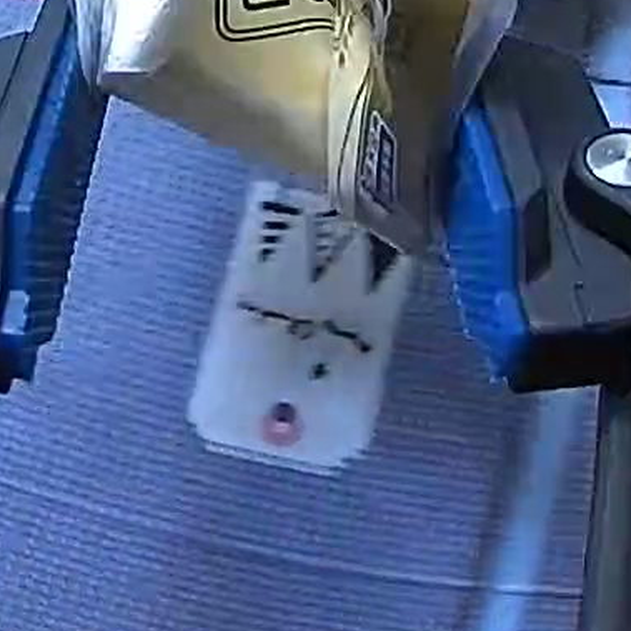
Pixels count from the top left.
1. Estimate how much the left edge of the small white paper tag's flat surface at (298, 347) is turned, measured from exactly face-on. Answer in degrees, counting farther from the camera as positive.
-6
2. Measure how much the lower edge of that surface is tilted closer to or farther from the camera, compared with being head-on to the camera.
0°
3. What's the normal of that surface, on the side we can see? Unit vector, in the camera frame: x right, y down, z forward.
x=0.11, y=-0.03, z=-0.99
